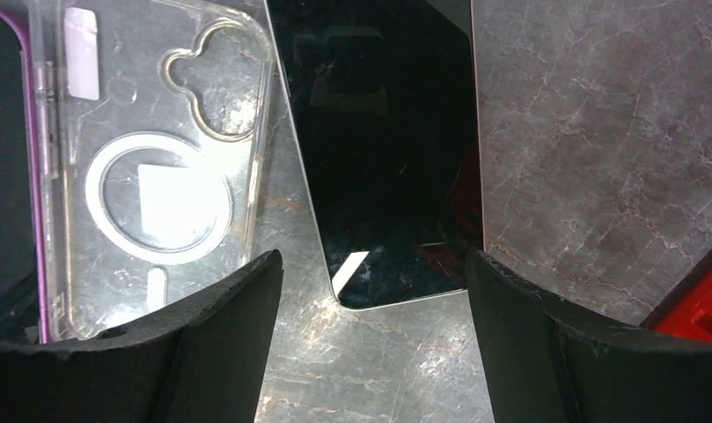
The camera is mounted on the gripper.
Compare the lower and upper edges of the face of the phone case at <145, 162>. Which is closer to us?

the upper edge

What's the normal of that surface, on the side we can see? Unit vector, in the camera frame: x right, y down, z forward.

[0.05, 0.33, -0.94]

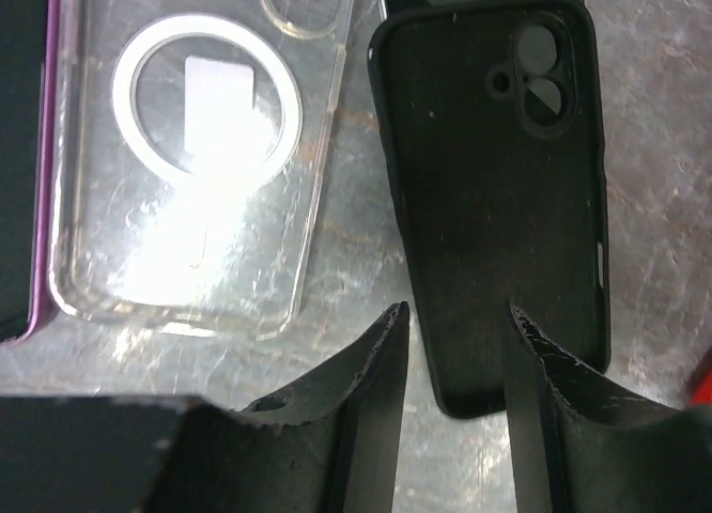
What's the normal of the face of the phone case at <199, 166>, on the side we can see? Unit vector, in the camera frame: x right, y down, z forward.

[0.02, 0.25, -0.97]

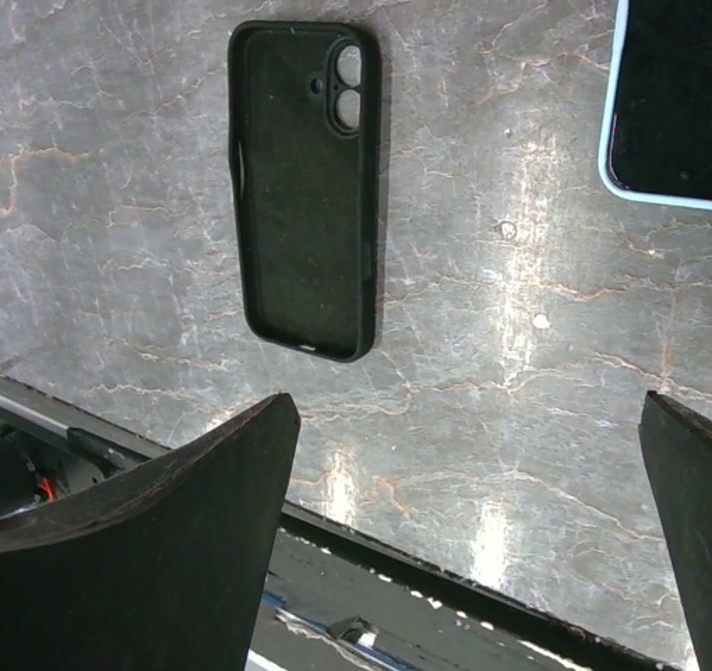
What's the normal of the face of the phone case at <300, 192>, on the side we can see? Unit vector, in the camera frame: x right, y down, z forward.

[-0.57, 0.30, -0.77]

